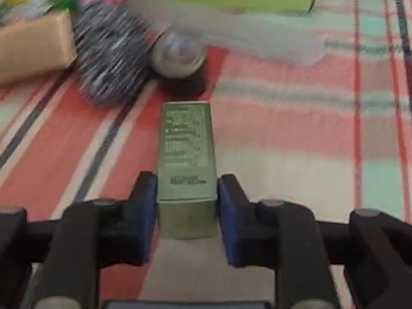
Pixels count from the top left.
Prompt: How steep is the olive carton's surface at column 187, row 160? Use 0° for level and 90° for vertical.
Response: 5°

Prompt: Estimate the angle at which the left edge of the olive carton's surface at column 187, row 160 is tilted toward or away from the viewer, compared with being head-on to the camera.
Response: Away from the viewer by 6°

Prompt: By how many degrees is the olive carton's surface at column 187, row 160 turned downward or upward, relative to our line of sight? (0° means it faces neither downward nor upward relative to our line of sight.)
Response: Upward by 45°

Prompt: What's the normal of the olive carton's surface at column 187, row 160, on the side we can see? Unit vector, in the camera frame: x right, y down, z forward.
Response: [-0.05, -0.71, -0.70]

